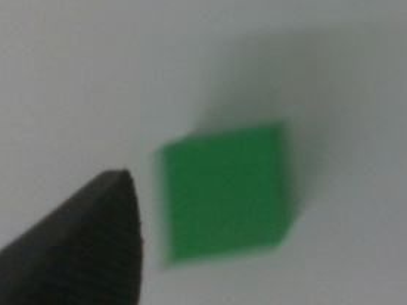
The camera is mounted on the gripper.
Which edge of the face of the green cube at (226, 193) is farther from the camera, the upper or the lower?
Lower
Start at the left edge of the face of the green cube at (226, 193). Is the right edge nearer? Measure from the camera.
Yes
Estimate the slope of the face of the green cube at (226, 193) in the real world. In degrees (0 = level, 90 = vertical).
2°
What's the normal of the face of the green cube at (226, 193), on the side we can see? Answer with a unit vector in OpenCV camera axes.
(-0.22, 0.09, -0.97)
